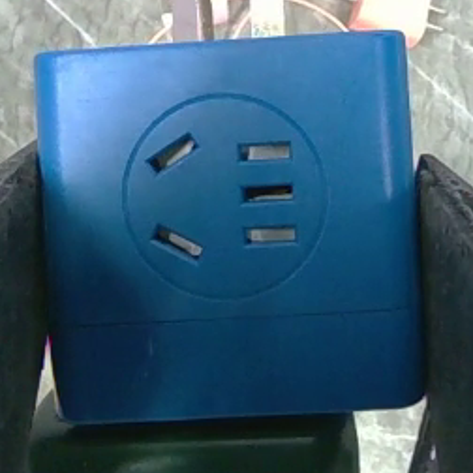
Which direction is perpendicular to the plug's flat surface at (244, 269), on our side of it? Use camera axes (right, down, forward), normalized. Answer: [-0.06, 0.10, -0.99]
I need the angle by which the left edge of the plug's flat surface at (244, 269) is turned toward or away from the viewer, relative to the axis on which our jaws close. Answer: 1° away
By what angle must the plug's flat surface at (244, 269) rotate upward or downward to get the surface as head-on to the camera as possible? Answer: turn it 8° up
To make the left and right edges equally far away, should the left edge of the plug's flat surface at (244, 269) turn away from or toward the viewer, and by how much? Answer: turn it 3° toward the viewer
